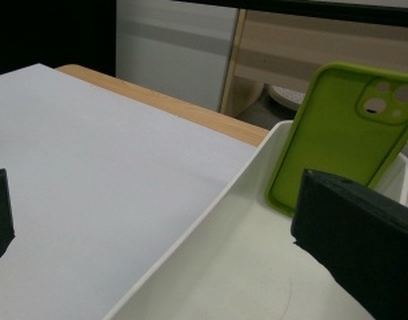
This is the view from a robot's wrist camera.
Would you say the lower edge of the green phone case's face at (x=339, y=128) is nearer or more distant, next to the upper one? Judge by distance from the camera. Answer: More distant.
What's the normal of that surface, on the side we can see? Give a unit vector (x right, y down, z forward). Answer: [-0.44, 0.39, -0.81]
